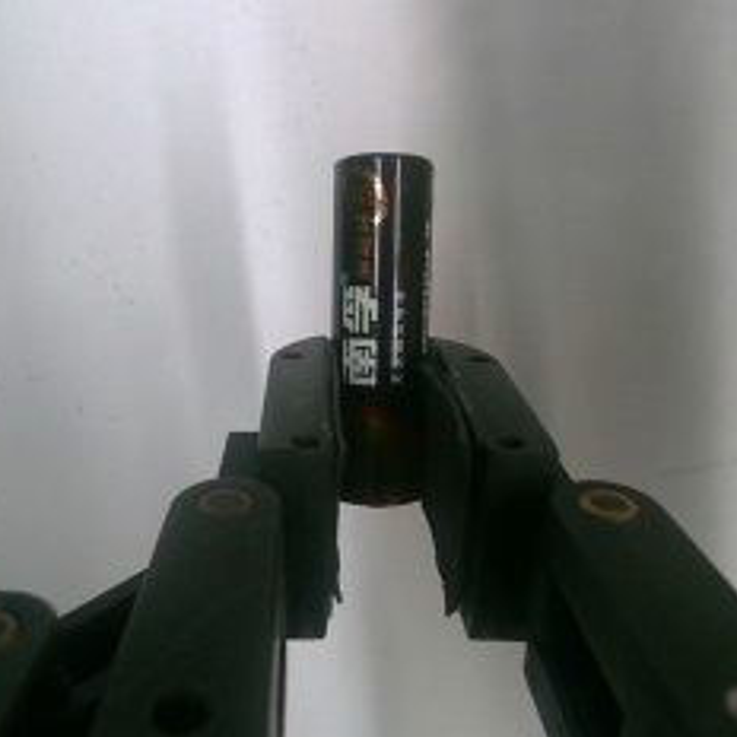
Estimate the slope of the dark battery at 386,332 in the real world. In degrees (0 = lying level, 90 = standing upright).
14°
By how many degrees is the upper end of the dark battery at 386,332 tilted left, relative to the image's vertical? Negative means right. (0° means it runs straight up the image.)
-2
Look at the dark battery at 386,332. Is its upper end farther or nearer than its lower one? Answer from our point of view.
Nearer
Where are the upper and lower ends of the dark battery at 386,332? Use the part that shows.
392,154 and 380,504
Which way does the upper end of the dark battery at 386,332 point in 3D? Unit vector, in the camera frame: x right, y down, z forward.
x=0.02, y=-0.92, z=-0.38
